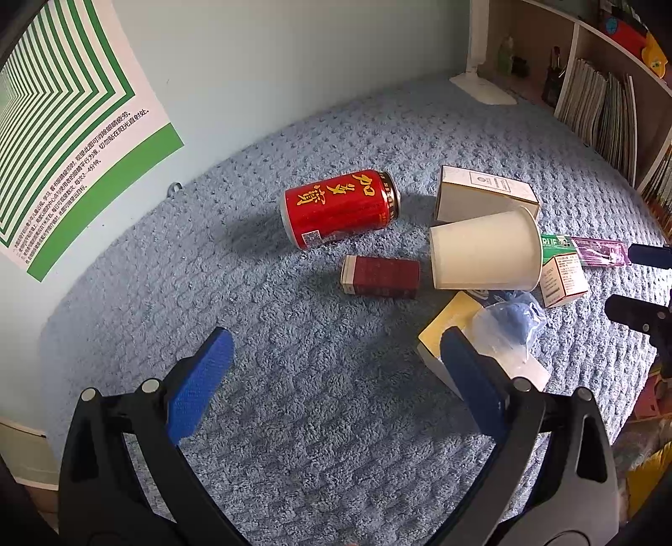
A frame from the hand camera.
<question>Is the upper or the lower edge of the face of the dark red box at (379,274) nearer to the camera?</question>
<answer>Lower</answer>
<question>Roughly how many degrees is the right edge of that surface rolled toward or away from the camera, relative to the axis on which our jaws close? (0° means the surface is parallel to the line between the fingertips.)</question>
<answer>9° toward</answer>
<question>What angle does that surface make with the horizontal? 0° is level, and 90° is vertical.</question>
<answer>2°</answer>
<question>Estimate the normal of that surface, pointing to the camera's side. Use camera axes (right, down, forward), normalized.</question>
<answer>x=-0.15, y=-0.41, z=-0.90</answer>
